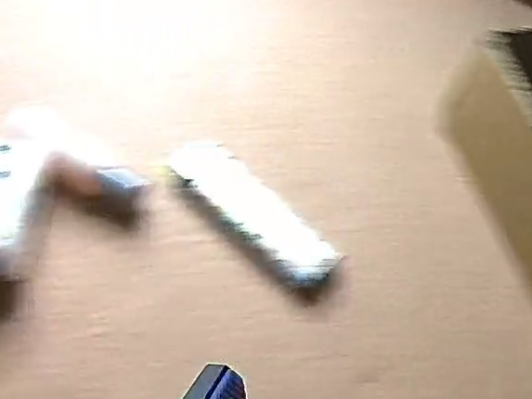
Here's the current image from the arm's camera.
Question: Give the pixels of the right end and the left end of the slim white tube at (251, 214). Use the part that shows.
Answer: (327, 282) and (177, 145)

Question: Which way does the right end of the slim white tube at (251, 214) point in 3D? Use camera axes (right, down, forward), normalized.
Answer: (0.70, 0.62, -0.36)

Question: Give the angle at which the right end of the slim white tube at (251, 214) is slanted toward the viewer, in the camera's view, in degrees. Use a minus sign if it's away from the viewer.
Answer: 22

